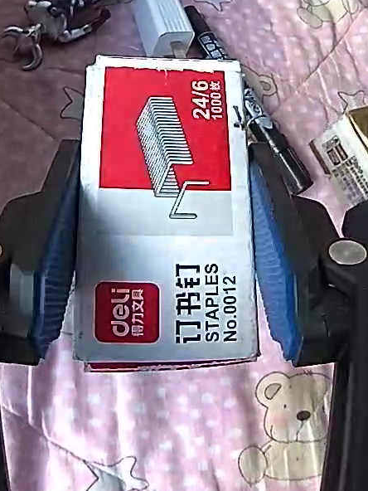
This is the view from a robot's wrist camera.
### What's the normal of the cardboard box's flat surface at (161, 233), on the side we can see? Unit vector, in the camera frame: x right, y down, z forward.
(0.10, -0.09, -0.99)

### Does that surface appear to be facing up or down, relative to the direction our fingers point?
up

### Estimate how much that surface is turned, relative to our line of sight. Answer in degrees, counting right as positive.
4

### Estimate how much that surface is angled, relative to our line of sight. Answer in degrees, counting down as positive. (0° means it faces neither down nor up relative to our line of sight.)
-6

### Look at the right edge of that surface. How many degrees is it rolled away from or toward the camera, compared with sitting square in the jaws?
away from the camera by 3 degrees

